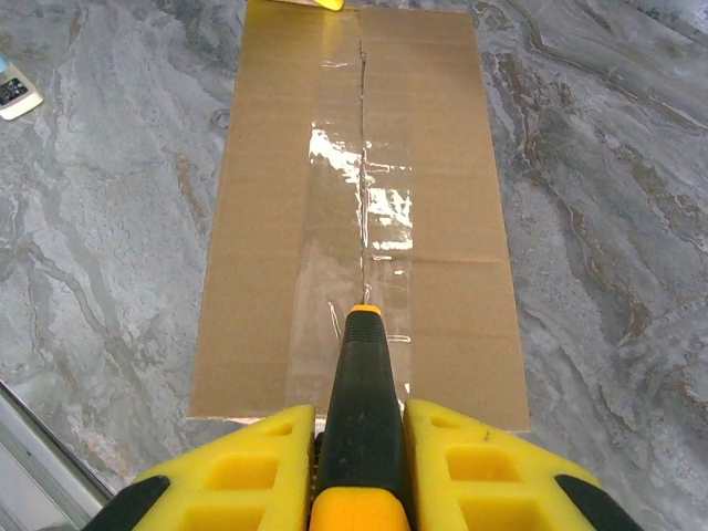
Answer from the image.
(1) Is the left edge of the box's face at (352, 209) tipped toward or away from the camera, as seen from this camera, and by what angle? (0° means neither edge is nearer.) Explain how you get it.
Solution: Normal (right, down, forward): (0.06, -0.37, -0.93)
Result: toward the camera by 4°
